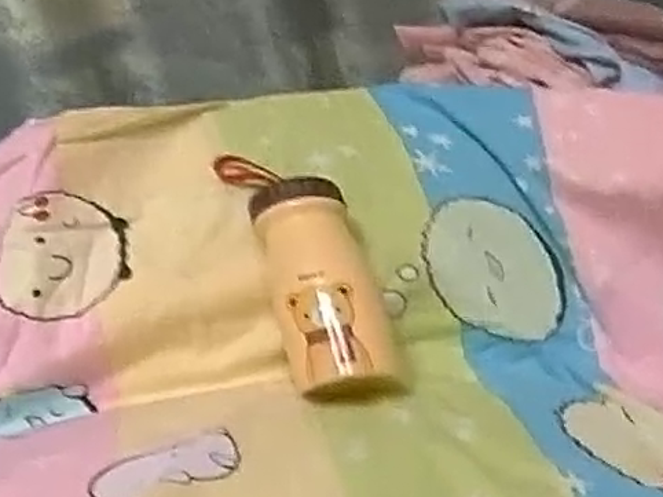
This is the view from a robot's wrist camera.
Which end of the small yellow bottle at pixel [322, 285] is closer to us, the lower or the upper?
The lower end
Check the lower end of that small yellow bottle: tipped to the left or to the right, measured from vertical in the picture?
Right
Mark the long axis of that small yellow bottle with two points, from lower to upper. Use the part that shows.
[353, 395] and [286, 177]
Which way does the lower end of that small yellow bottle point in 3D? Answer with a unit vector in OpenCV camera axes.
[0.22, 0.87, -0.43]
